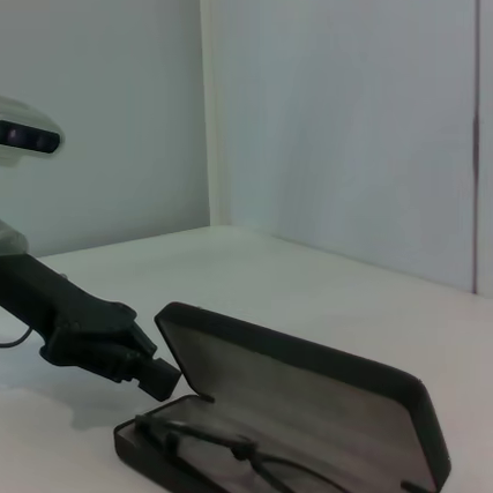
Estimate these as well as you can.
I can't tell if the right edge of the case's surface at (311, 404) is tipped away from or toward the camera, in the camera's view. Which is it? Toward.
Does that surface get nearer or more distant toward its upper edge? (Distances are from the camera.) Nearer.
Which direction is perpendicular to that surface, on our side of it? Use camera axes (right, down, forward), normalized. x=-0.61, y=0.55, z=-0.57
